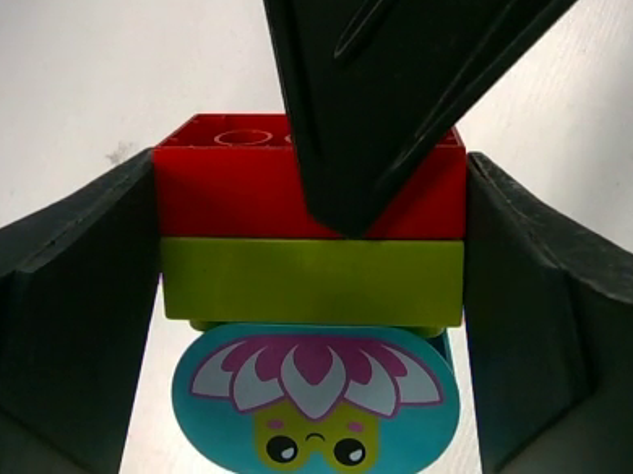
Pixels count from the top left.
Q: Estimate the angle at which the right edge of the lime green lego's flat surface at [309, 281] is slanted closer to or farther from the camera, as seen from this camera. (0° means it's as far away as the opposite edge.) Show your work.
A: Normal (right, down, forward): (-0.10, 0.41, -0.91)
Result: 7 degrees closer to the camera.
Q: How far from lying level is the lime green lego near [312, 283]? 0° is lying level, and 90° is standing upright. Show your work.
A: Ends: right [464, 286]; left [158, 278]
Axis, left to right (right, down, forward): (0.99, 0.02, -0.11)
Up: (-0.33, -0.09, -0.94)
Result: 13 degrees.
